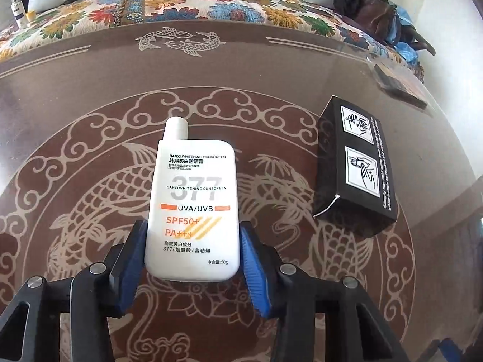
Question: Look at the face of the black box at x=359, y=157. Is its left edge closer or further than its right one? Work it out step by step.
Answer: Normal (right, down, forward): (0.18, -0.47, -0.86)
Result: closer

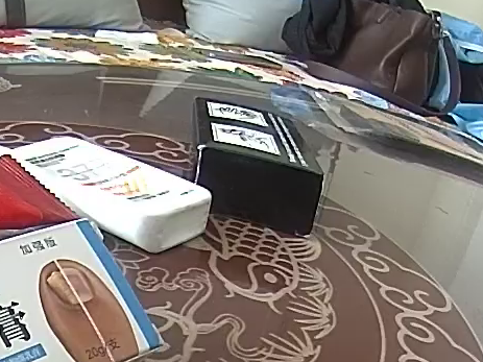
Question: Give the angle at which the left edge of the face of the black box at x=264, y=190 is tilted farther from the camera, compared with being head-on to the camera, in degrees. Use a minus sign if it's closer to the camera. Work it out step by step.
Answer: Normal (right, down, forward): (0.09, 0.31, -0.95)
Result: -7

